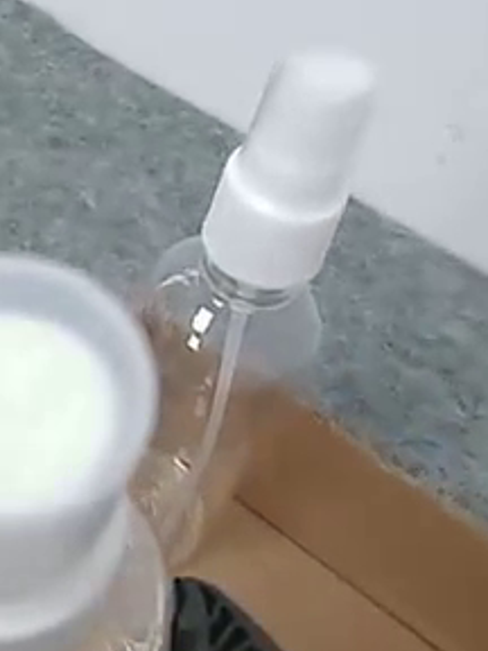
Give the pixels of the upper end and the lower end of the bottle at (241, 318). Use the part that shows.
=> (320, 48) and (168, 569)
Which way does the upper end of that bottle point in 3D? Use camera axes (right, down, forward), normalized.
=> x=0.19, y=-0.68, z=-0.71
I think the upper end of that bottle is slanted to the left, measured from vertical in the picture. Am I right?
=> no
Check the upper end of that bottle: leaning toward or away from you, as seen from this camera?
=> toward
